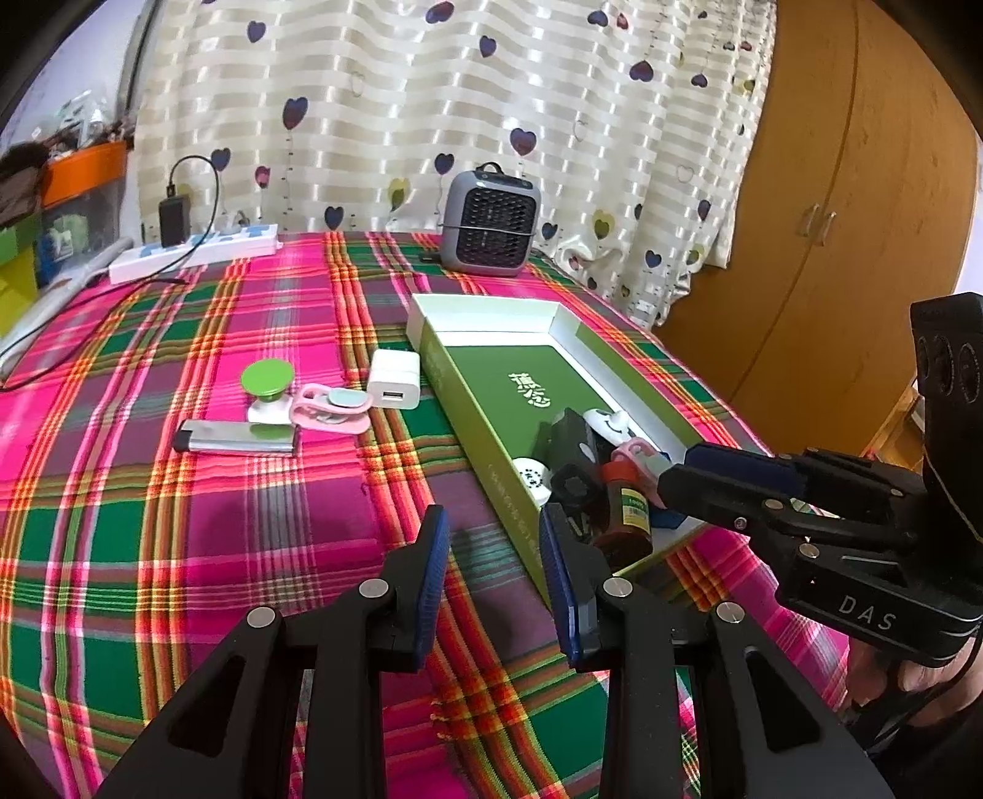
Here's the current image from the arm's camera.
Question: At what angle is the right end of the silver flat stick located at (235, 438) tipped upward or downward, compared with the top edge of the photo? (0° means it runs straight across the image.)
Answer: Downward by 3°

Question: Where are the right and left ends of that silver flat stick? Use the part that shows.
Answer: (297, 440) and (173, 435)

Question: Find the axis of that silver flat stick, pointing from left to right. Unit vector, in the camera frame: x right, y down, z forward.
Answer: x=0.94, y=0.05, z=0.35

